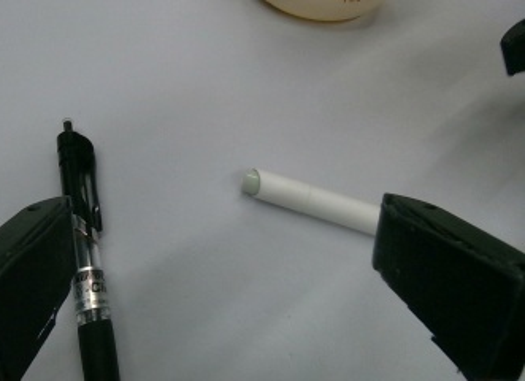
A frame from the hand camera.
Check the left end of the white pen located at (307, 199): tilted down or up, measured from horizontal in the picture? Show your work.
Ends: left (242, 178); right (379, 222)
Result: Up
